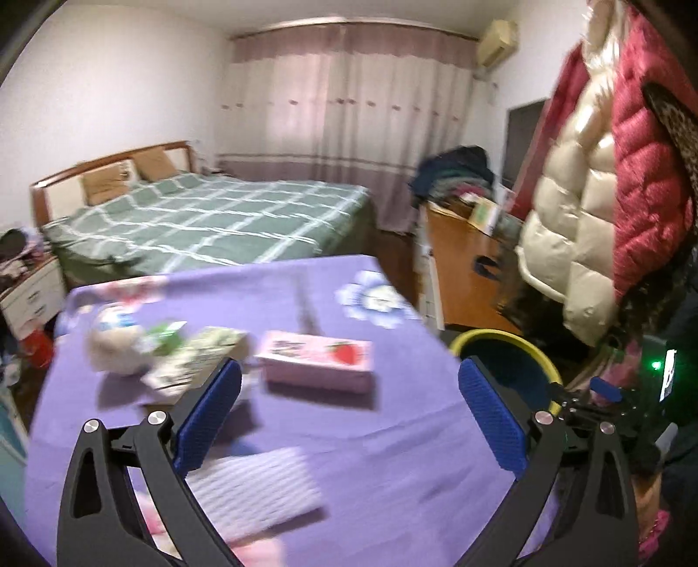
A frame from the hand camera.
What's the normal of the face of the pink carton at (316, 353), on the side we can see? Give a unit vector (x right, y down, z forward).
x=0.08, y=-0.86, z=-0.51
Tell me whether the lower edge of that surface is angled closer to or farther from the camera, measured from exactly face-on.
closer
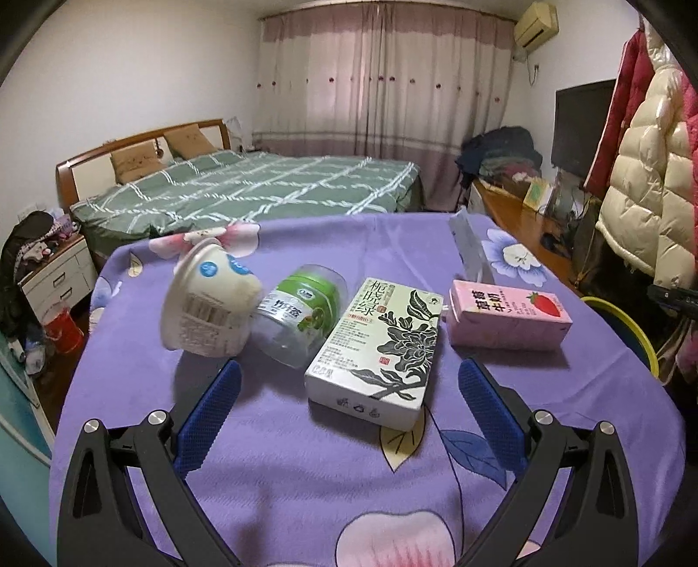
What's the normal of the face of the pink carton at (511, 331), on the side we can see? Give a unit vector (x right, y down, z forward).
x=-0.16, y=0.51, z=-0.85
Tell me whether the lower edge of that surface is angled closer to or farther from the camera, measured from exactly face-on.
farther
